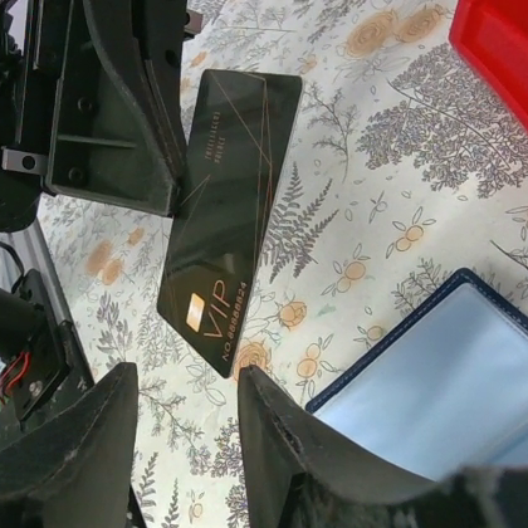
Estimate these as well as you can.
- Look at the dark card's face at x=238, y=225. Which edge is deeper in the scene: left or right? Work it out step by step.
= Normal (right, down, forward): x=-0.76, y=-0.06, z=-0.64
Result: The left edge.
